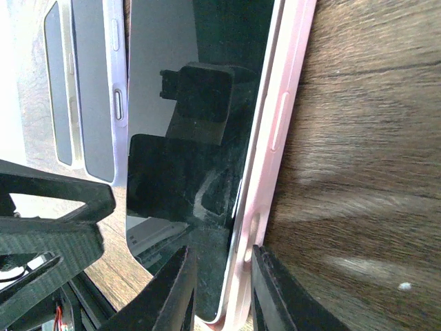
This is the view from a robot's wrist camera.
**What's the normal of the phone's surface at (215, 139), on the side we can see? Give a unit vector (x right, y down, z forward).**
x=-0.68, y=0.10, z=-0.72

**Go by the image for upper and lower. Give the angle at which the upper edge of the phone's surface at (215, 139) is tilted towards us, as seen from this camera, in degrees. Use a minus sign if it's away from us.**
2

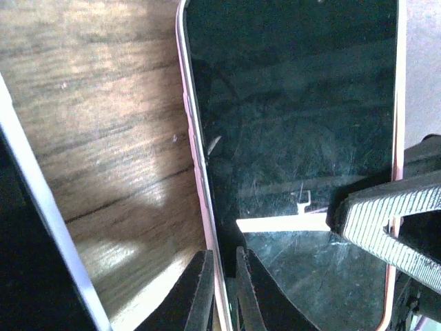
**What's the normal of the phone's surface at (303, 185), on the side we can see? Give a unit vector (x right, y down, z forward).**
x=0.11, y=0.19, z=-0.98

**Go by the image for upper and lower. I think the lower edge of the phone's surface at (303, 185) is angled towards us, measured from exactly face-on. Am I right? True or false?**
false

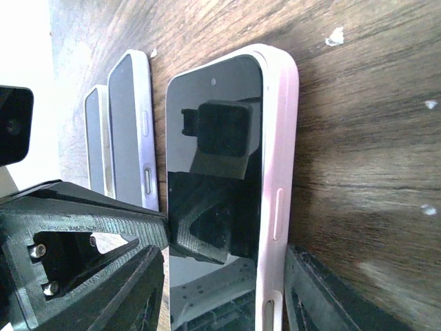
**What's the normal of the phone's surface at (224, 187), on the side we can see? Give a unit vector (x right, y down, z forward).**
x=-0.78, y=0.06, z=-0.62

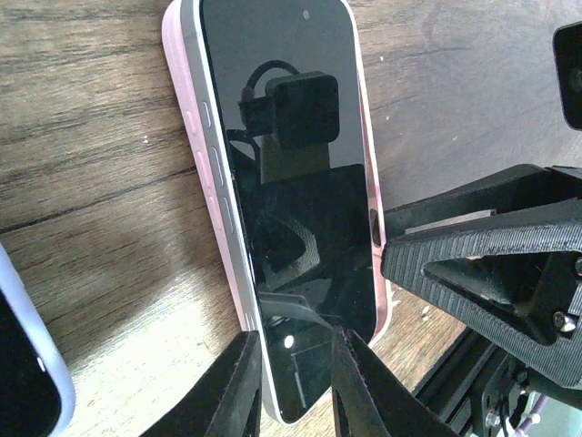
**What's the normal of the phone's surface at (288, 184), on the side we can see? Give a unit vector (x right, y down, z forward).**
x=0.65, y=0.09, z=-0.76

